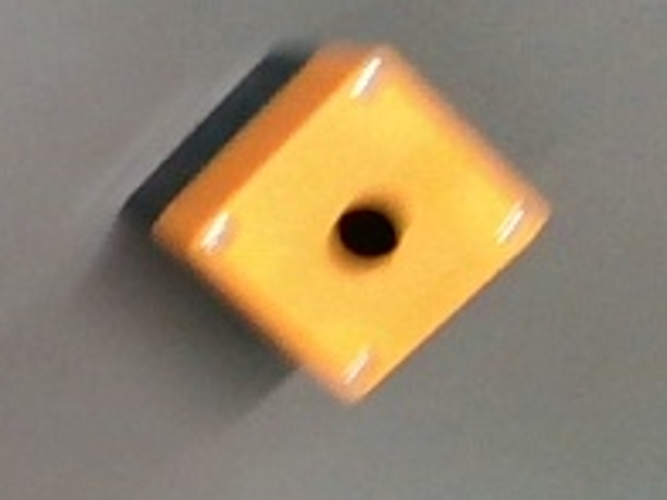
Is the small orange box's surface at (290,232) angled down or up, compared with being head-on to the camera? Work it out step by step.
Normal (right, down, forward): x=0.45, y=0.19, z=-0.87
Result: Down
